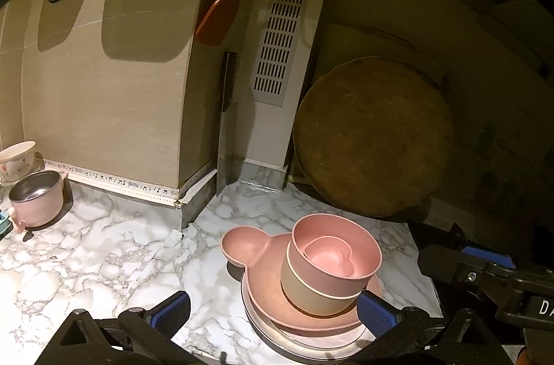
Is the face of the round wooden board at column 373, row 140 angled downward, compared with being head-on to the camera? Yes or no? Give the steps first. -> Normal (right, down, forward): (-0.16, 0.41, -0.90)
Result: yes
